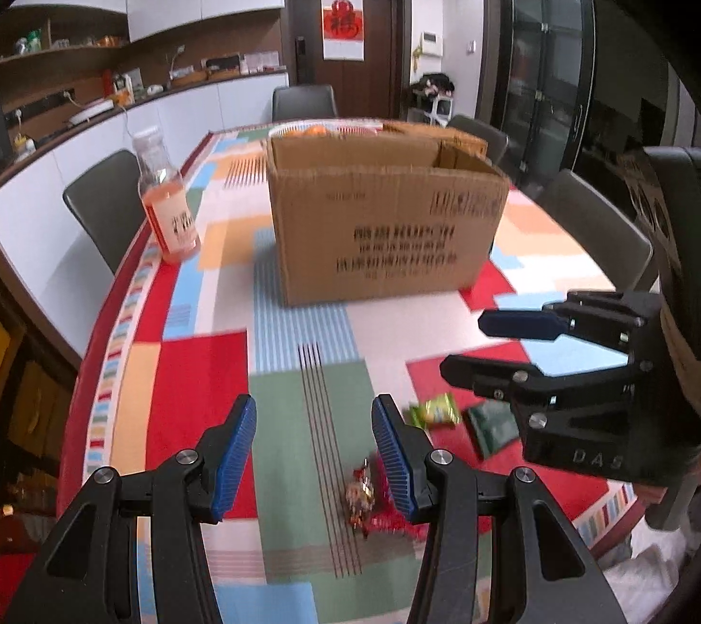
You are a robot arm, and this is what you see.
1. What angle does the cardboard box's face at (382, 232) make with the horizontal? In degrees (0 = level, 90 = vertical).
90°
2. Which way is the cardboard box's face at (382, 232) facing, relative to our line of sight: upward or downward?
Down
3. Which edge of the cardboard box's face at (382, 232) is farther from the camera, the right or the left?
Right
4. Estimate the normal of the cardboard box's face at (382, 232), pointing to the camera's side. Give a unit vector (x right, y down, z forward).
[0.20, 0.73, -0.65]
